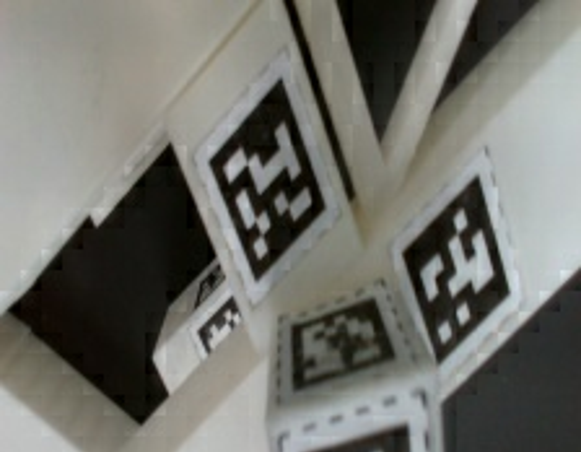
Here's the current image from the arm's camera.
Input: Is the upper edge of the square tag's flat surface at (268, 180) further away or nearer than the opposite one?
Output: nearer
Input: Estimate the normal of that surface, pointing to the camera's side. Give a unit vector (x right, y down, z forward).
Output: (0.05, 0.24, -0.97)
